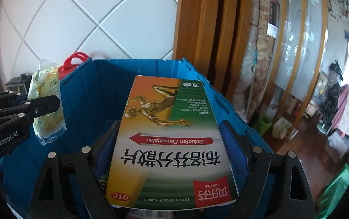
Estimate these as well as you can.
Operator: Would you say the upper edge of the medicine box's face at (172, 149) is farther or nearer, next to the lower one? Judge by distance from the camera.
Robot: farther
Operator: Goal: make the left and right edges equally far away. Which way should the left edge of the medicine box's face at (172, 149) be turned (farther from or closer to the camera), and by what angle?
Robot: turn it 7° farther from the camera
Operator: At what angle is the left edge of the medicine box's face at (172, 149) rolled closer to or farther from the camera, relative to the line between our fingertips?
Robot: 5° closer
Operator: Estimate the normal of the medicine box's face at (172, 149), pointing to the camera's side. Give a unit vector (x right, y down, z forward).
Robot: [0.11, -0.71, -0.69]
